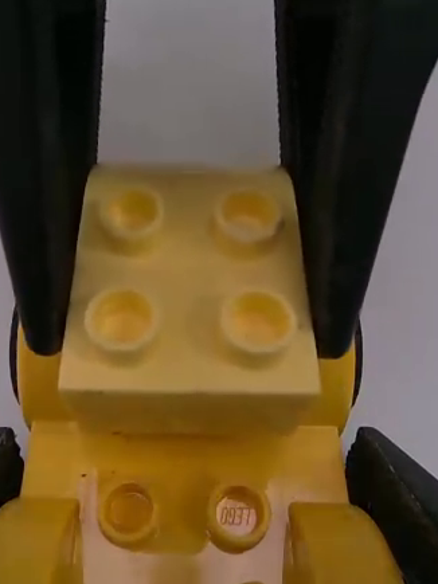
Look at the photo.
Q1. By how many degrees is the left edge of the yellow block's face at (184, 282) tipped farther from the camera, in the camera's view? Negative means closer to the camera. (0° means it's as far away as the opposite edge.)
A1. 0

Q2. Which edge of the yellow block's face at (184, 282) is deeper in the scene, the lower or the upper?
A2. The upper edge.

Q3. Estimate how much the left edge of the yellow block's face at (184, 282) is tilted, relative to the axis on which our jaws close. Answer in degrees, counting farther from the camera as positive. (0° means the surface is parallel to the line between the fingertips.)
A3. 1

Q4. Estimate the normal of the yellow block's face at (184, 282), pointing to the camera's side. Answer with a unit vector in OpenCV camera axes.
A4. x=0.06, y=-0.40, z=-0.92

